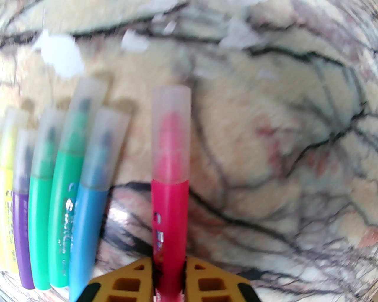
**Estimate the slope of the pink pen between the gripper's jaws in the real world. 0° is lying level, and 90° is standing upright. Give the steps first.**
Ends: upper (170,85); lower (169,301)
Axis, lower to upper (right, down, forward): x=0.01, y=-1.00, z=-0.07
Up: x=0.04, y=0.08, z=-1.00
Result: 1°

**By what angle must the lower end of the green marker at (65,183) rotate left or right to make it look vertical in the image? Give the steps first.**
Ends: lower (58,287); upper (94,78)
Result: turn it right by 10°

